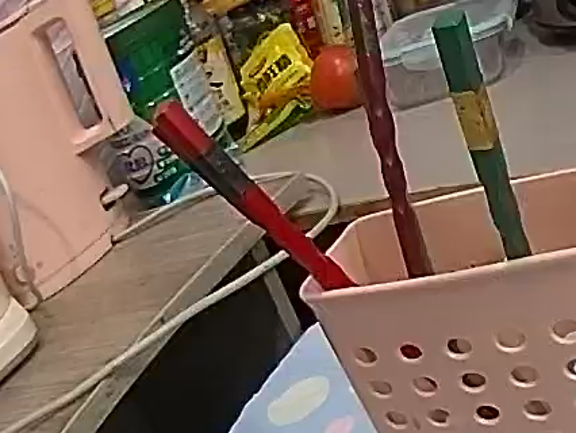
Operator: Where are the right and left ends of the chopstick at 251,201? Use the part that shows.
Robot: 349,291 and 156,110
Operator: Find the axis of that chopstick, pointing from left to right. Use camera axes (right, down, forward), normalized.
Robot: [0.69, 0.62, 0.38]
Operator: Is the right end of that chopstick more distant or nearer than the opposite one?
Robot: more distant
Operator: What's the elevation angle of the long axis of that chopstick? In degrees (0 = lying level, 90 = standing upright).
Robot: 68 degrees
